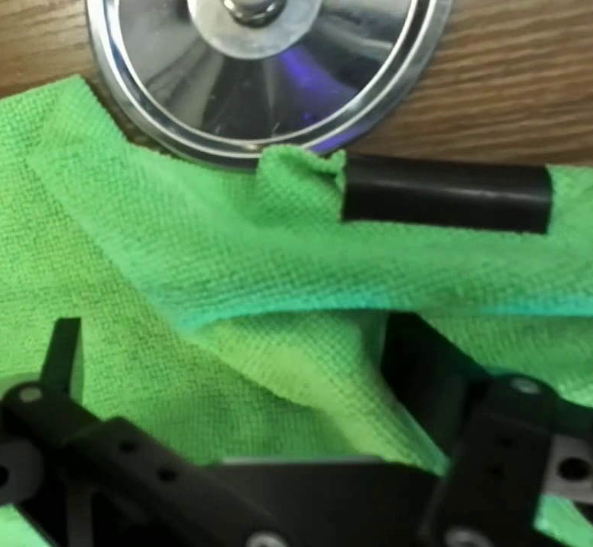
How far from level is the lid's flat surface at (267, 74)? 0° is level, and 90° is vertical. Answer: 1 deg
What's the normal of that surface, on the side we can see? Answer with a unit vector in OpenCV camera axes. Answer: [0.03, 0.25, -0.97]
